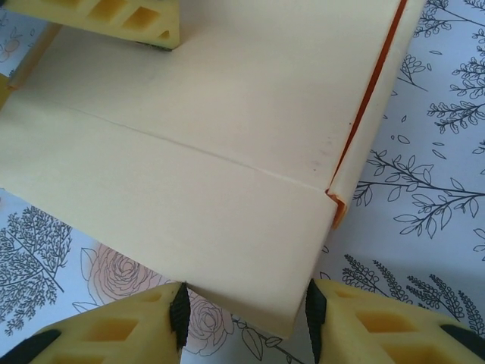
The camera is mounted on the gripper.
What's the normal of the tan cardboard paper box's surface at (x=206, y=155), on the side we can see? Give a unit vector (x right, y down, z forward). [-0.22, -0.25, -0.94]
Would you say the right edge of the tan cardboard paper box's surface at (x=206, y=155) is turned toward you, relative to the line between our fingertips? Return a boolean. true
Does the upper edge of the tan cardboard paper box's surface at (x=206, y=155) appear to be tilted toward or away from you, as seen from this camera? away
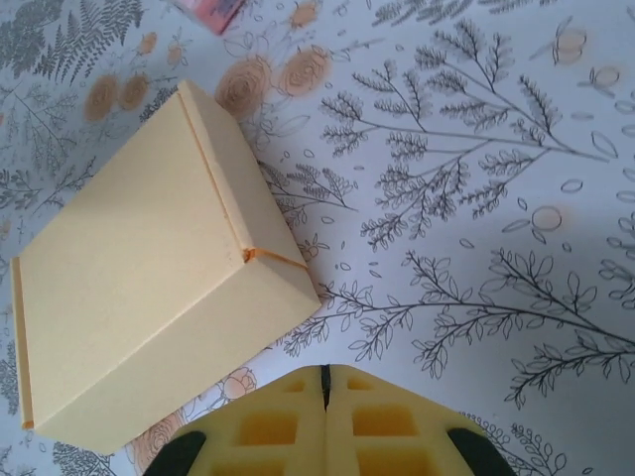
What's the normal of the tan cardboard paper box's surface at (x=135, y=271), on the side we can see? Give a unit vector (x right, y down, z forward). [-0.48, -0.24, -0.84]
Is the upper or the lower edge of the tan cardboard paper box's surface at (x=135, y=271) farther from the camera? upper
